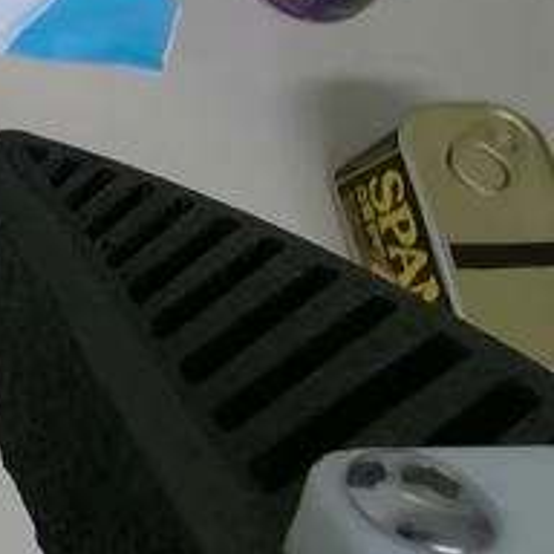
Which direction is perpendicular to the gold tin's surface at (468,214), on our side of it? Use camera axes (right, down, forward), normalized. x=0.47, y=-0.27, z=-0.84
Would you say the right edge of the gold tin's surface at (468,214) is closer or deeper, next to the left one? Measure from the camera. deeper
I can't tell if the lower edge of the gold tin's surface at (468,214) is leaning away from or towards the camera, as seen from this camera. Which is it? towards
